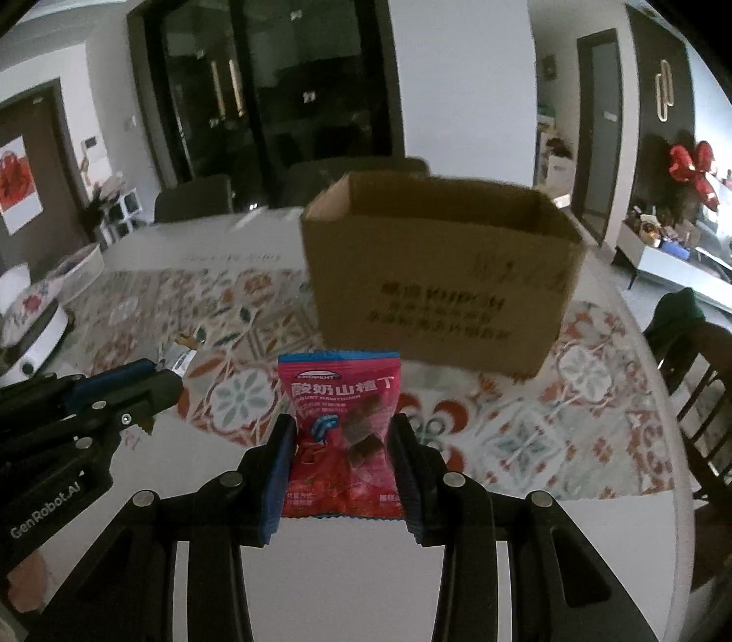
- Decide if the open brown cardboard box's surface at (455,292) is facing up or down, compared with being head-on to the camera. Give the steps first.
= Normal (right, down, forward): x=-0.26, y=0.66, z=-0.71
Result: down
